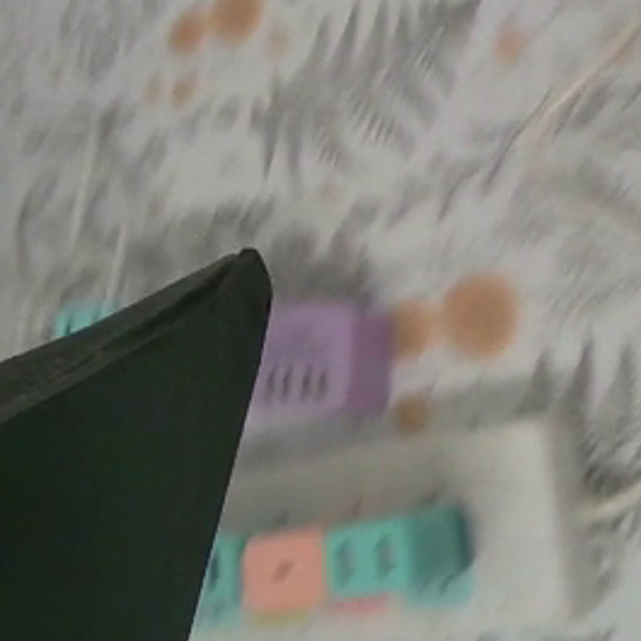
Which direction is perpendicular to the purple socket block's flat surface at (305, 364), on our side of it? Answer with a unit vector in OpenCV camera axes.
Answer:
[-0.65, -0.08, -0.76]
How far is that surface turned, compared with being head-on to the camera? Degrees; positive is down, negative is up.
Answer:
-3
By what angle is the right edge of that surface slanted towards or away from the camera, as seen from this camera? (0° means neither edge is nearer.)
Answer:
towards the camera by 41 deg
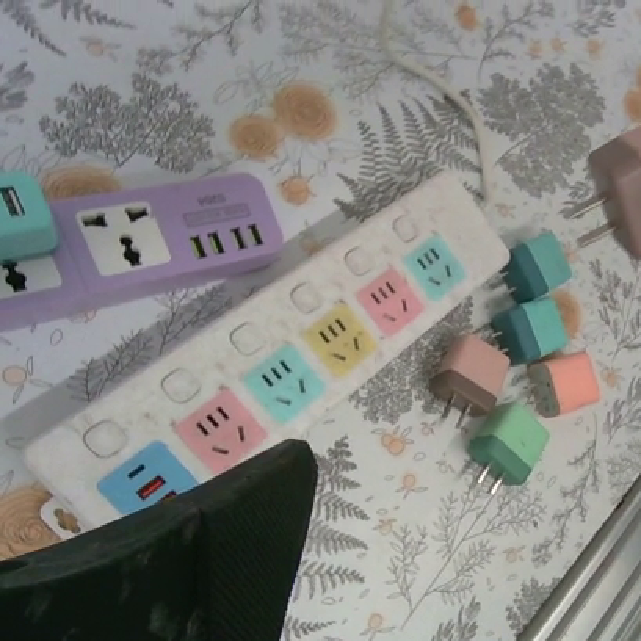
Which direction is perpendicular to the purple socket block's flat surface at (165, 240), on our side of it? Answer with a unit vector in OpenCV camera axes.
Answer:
[0.30, -0.22, -0.93]
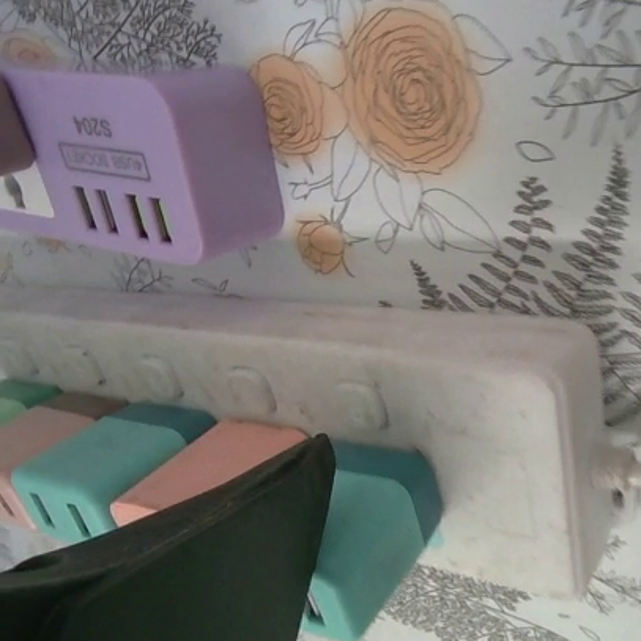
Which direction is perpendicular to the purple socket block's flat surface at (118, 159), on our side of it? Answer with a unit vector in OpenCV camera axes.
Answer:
[-0.62, 0.43, -0.66]
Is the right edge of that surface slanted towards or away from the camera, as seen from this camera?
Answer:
towards the camera
